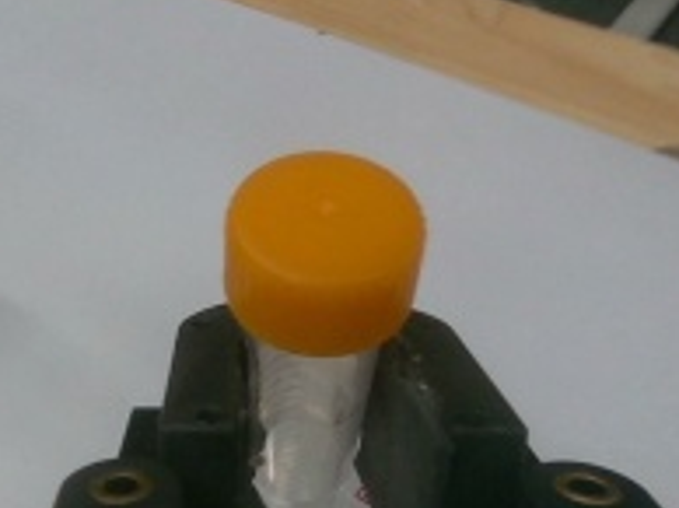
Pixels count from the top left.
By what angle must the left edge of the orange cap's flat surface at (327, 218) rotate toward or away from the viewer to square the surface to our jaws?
Turn it toward the viewer by 2°.
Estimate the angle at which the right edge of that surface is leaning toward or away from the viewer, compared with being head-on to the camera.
Away from the viewer by 5°.
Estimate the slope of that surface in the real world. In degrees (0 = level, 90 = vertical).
5°.
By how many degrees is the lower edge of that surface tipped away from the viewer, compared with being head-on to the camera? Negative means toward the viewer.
-41
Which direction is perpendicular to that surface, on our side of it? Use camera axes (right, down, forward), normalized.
(0.09, -0.62, -0.78)
